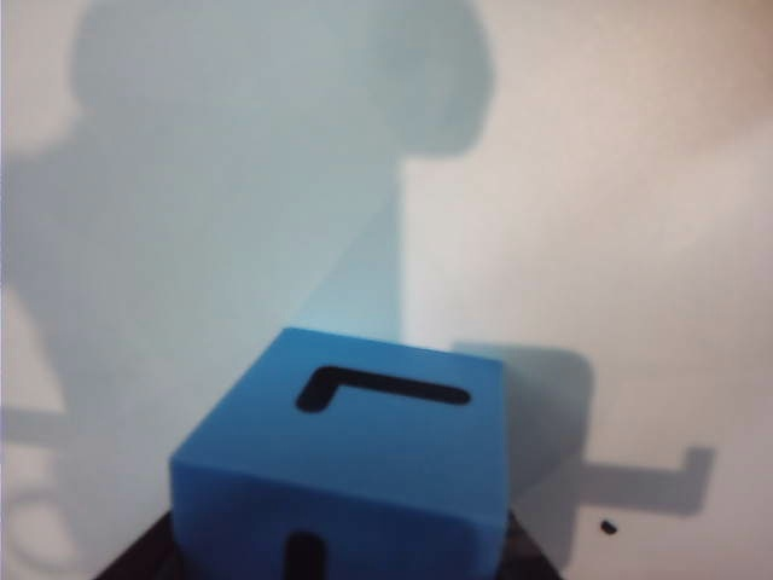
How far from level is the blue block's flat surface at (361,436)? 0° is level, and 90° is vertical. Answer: 87 degrees
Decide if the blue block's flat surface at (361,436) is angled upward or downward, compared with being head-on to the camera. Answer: Up
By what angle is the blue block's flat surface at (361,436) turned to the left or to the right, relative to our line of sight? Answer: Right by 7 degrees
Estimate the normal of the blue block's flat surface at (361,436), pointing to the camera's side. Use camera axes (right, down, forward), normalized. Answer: x=0.09, y=-0.94, z=-0.32
